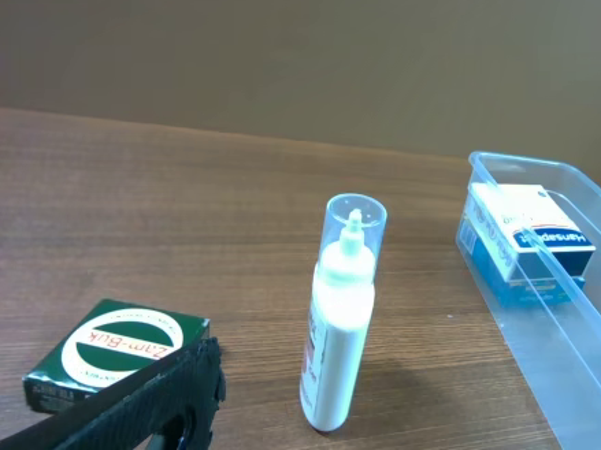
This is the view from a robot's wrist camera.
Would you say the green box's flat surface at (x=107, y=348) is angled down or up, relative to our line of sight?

up

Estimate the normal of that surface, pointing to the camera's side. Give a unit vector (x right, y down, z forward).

[0.10, -0.81, -0.58]

